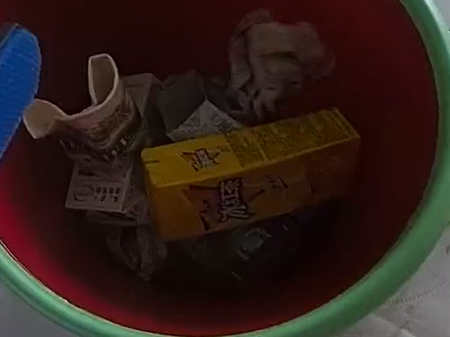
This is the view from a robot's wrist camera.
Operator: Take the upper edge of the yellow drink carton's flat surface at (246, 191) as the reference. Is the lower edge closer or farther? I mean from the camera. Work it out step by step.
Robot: Normal (right, down, forward): x=0.37, y=0.59, z=-0.72
Result: Farther.
